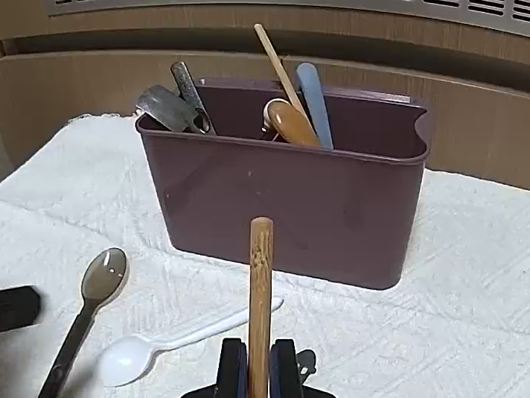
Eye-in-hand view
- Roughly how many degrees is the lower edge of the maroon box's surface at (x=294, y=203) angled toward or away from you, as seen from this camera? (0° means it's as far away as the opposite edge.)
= 38° away
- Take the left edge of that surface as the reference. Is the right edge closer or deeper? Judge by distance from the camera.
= Closer
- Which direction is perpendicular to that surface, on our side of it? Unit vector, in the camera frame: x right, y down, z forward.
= [-0.32, 0.58, -0.74]
